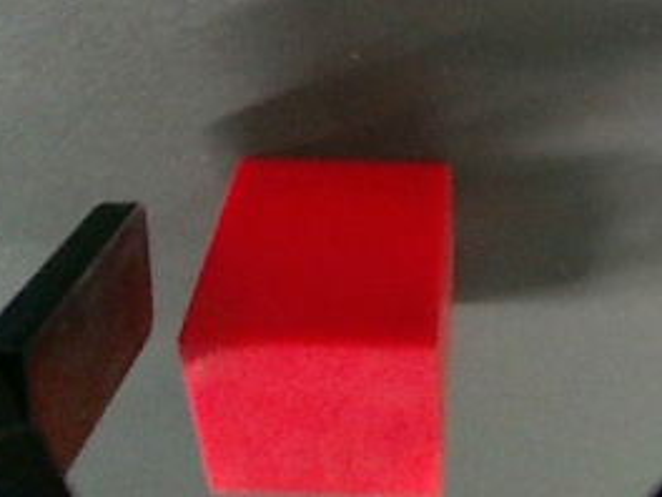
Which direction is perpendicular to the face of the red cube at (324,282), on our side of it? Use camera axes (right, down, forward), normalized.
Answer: x=-0.10, y=-0.64, z=-0.76
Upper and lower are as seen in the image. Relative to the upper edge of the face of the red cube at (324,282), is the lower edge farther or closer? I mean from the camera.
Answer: closer
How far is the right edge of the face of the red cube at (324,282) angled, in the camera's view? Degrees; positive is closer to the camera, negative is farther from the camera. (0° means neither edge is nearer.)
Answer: 7
